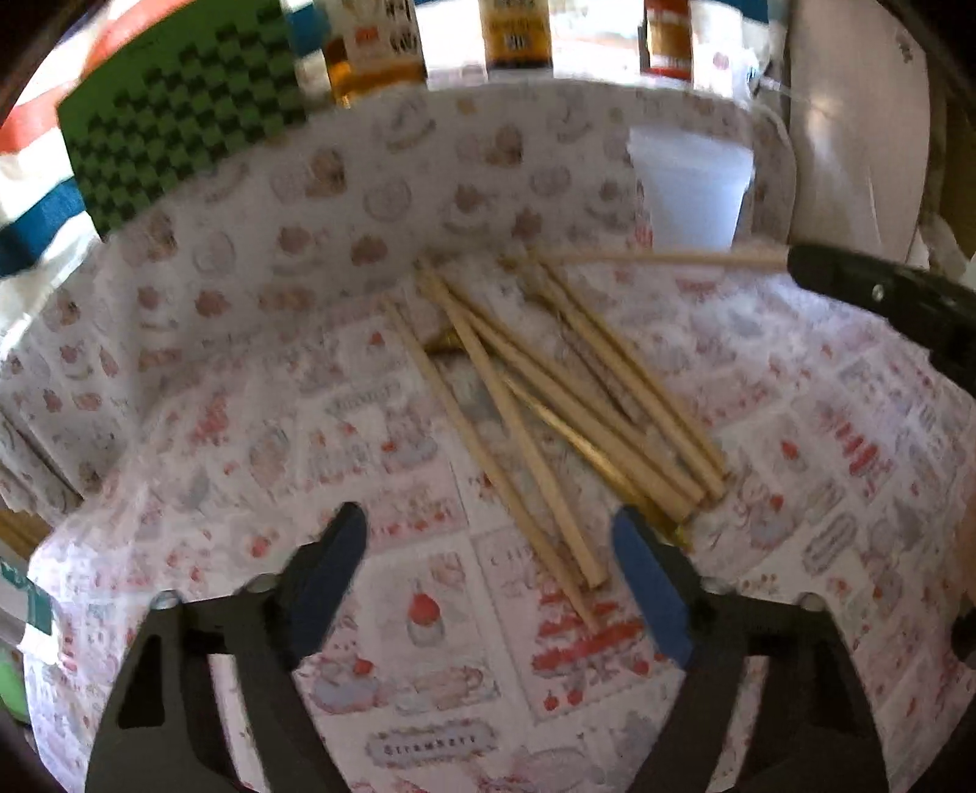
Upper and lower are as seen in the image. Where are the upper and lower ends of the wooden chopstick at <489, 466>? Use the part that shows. <383, 298> and <598, 629>
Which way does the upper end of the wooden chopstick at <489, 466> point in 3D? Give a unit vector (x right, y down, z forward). x=-0.46, y=-0.61, z=0.65
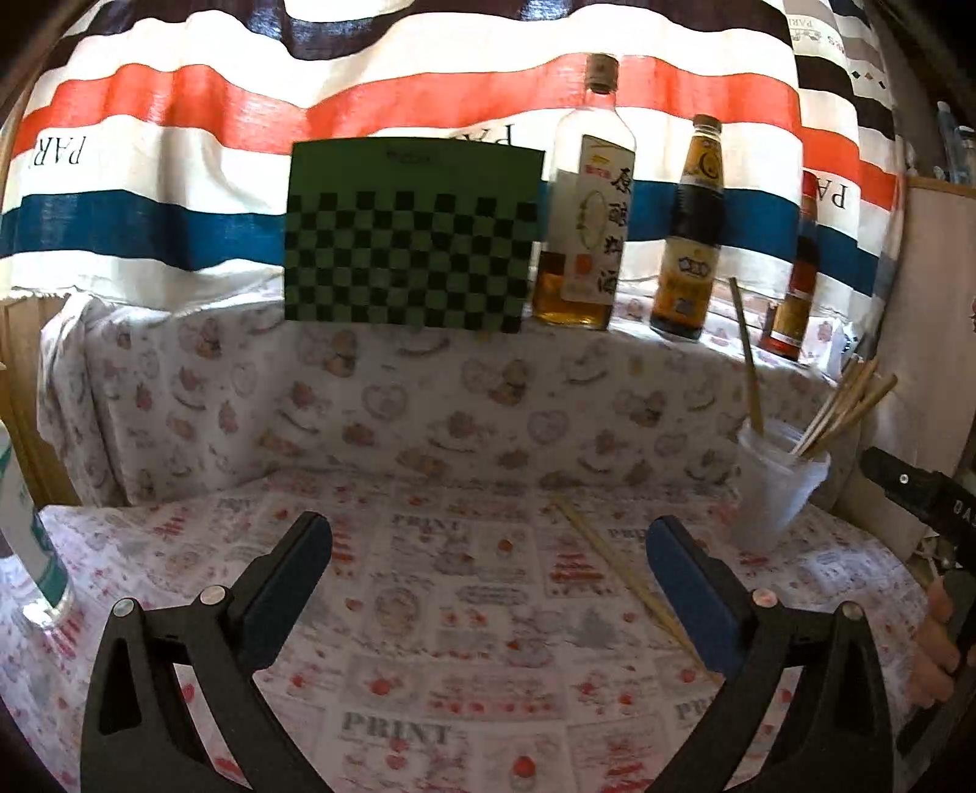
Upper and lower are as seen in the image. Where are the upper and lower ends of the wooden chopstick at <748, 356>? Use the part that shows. <731, 277> and <757, 435>
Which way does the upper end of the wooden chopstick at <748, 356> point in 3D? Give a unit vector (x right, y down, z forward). x=-0.32, y=-0.93, z=-0.17
